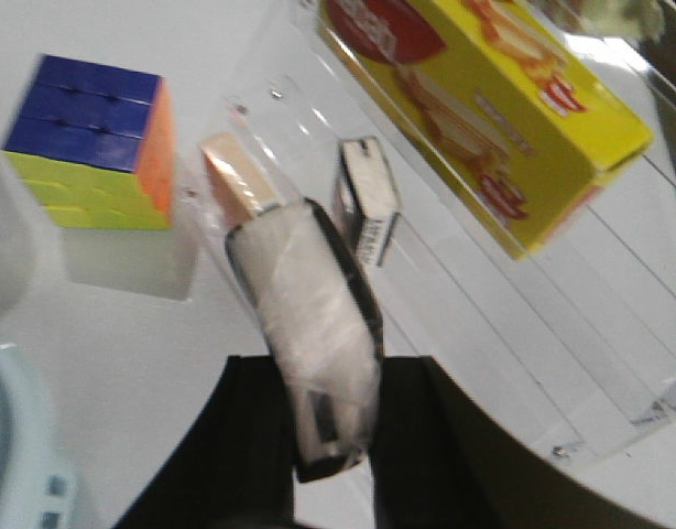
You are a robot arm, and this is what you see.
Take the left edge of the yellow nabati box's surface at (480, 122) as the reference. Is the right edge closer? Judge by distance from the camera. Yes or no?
yes
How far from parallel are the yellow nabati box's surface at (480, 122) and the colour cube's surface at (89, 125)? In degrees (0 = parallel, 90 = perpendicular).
90 degrees
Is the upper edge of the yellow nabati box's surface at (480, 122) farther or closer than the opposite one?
closer
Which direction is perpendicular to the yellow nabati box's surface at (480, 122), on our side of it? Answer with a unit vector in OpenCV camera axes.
x=-0.79, y=0.50, z=-0.35
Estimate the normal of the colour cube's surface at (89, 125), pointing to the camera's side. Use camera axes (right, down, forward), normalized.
x=0.14, y=-0.41, z=-0.90
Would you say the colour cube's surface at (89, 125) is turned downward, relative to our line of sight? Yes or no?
no
